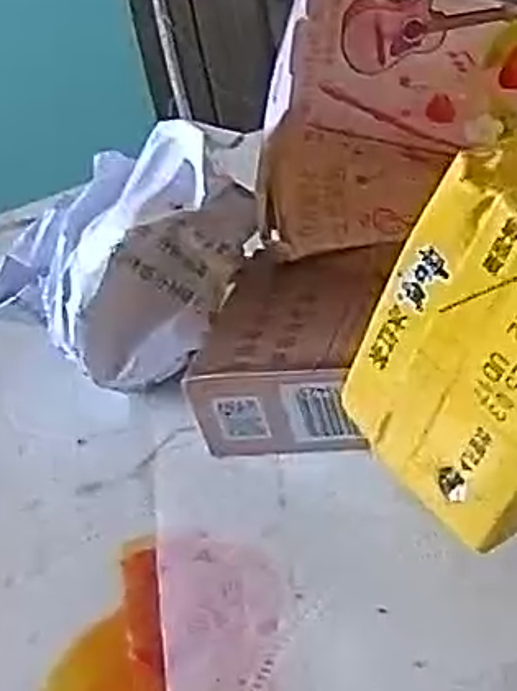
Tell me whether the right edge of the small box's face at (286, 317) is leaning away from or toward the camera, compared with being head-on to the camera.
Toward the camera
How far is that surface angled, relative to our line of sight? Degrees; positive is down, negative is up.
-55
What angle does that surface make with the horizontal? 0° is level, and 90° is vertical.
5°
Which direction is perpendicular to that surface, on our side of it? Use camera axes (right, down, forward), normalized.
x=-0.21, y=-0.79, z=-0.58
